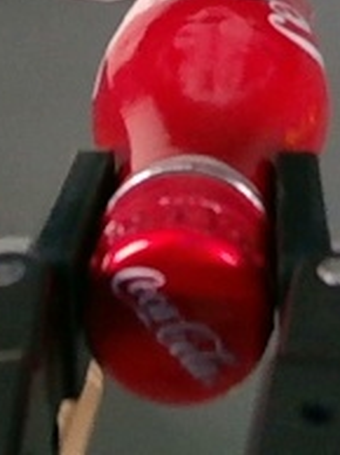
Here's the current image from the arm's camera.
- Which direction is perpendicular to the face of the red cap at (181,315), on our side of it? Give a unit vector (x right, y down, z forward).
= (-0.05, 0.44, -0.89)
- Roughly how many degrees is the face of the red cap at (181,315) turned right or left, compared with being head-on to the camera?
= 3° left.
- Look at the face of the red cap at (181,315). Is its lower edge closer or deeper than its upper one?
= Deeper.
